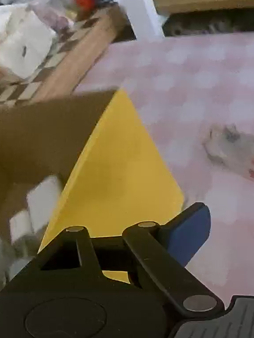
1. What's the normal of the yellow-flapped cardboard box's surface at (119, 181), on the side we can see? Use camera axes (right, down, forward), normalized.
x=0.82, y=0.04, z=-0.57
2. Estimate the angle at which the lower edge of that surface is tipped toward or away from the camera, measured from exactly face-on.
Away by 5°
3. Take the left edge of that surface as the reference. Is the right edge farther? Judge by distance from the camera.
Yes
